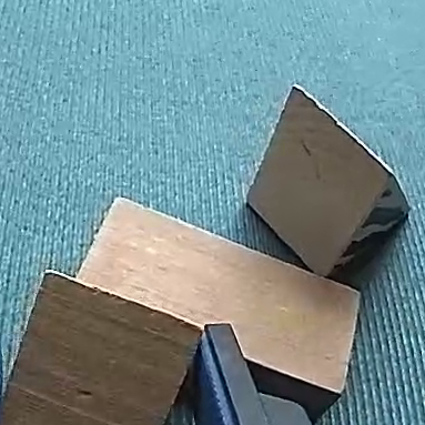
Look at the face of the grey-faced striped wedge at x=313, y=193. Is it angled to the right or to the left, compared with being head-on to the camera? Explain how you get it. Normal (right, down, forward): x=-0.73, y=0.40, z=-0.55
Result: Left
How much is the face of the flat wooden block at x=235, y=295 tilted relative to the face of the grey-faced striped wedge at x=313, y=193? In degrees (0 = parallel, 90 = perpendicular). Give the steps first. Normal (right, down, forward): x=0.26, y=-0.60, z=-0.76
Other normal: x=-0.73, y=0.40, z=-0.55
Result: 89°
